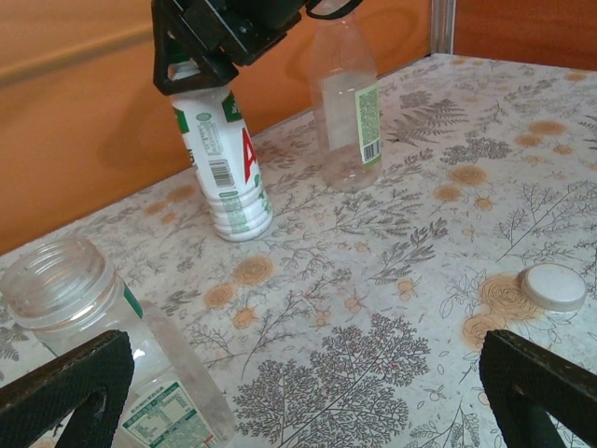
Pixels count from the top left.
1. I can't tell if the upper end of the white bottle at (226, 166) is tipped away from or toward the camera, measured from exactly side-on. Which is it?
toward the camera
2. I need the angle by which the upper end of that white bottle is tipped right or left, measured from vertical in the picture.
left by 17 degrees
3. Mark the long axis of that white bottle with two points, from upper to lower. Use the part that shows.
(202, 87) and (248, 239)
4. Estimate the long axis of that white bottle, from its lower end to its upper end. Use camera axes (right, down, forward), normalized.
x=-0.15, y=-0.79, z=-0.59
